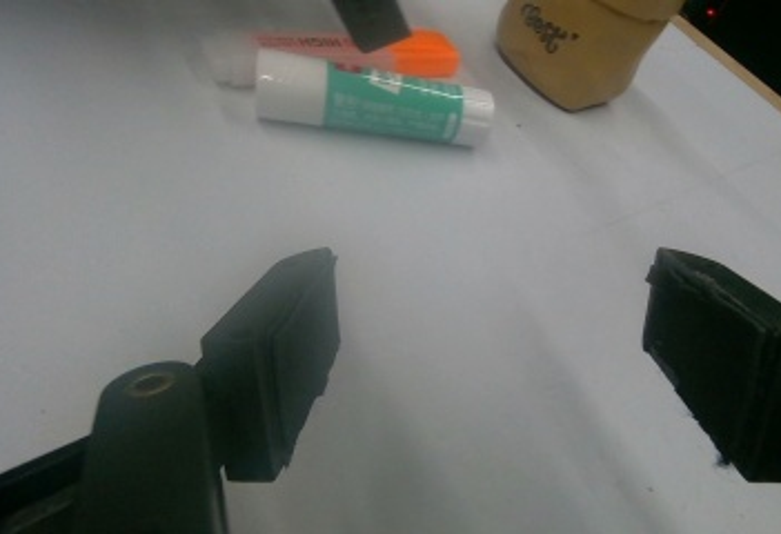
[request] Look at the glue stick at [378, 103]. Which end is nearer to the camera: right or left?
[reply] The left end.
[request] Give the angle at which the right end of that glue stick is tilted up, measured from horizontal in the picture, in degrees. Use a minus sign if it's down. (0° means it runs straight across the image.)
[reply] -9
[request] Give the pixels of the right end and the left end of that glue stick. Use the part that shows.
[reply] [491, 121] and [256, 83]
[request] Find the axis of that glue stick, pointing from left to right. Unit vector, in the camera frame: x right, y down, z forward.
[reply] [0.97, 0.04, 0.22]
